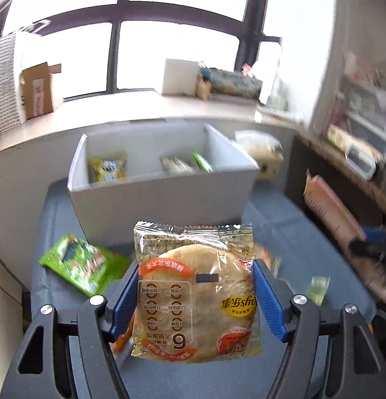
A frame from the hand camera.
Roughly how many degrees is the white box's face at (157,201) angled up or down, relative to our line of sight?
Down by 40°.
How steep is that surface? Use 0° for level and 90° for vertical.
90°.
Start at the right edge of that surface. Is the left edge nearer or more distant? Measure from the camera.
Nearer.
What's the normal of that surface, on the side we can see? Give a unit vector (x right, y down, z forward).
x=0.37, y=0.62, z=-0.69
